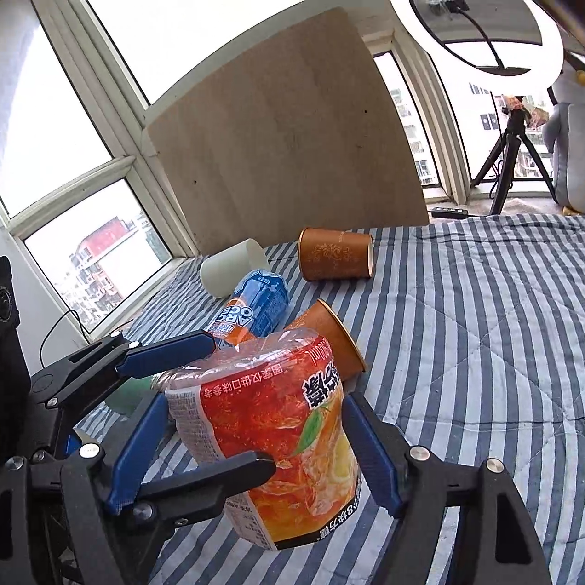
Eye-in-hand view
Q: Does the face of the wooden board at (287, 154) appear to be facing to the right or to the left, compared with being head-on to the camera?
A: left
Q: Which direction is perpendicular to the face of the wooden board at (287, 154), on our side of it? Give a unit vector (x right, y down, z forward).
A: (-0.46, 0.49, -0.74)
